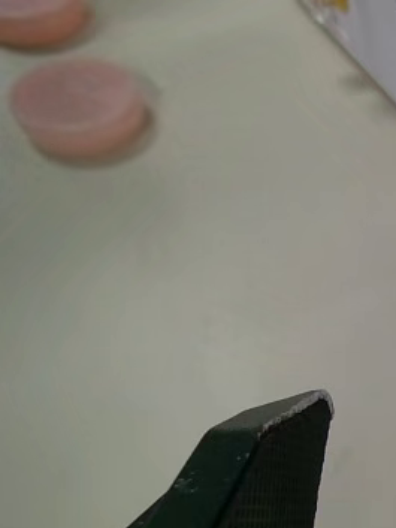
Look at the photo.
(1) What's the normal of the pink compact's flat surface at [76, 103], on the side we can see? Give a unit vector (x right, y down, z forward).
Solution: [-0.21, -0.62, -0.75]
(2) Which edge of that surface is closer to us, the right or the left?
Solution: Right.
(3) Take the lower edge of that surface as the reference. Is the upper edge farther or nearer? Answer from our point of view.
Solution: Farther.
